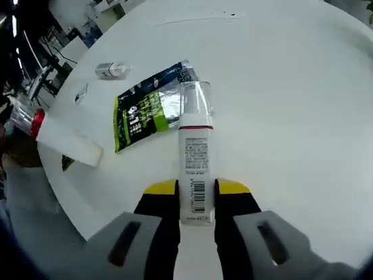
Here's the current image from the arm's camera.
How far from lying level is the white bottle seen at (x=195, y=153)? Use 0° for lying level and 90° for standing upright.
11°
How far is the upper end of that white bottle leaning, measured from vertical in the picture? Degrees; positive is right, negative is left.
0
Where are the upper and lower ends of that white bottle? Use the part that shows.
(x=195, y=81) and (x=196, y=224)
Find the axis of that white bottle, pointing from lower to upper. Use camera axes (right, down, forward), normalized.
[0.01, -0.99, 0.14]
